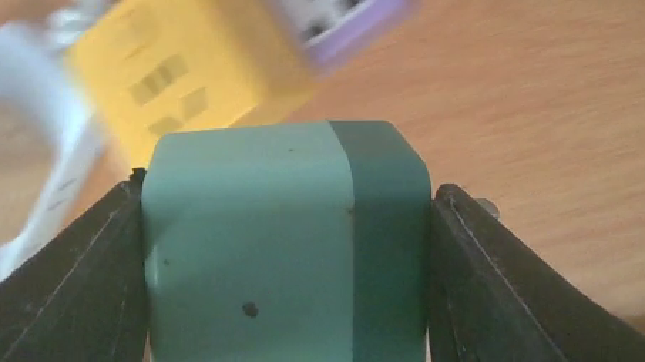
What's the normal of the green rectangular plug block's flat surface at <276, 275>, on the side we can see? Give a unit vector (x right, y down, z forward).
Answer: (0.10, 0.32, -0.94)
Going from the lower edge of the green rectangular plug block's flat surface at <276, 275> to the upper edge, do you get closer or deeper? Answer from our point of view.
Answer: closer
